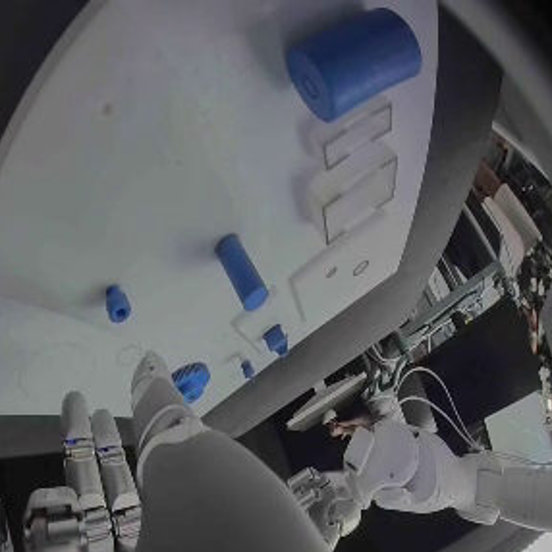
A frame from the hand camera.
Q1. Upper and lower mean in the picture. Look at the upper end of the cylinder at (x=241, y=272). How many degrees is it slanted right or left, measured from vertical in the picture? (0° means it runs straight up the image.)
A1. Left by 29 degrees.

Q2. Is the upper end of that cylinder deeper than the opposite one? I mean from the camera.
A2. Yes.

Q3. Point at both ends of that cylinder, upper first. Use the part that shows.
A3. (x=222, y=239) and (x=259, y=305)

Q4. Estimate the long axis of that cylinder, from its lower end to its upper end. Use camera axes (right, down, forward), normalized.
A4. (-0.49, -0.70, 0.52)

